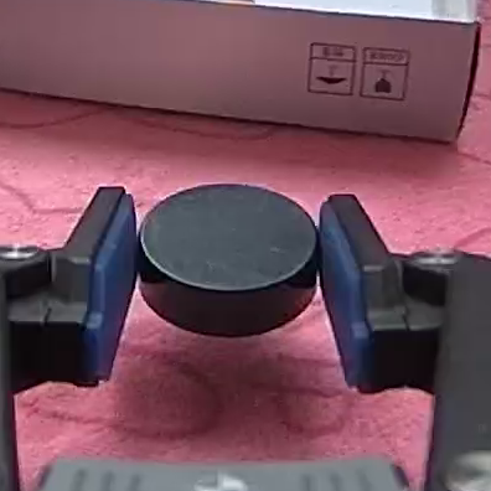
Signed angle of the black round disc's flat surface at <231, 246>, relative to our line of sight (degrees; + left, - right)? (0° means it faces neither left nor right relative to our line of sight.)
1

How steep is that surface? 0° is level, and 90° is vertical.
3 degrees

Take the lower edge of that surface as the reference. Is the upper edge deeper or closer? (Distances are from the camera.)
deeper

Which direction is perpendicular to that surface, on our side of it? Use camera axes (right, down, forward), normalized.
[0.00, -0.77, -0.64]

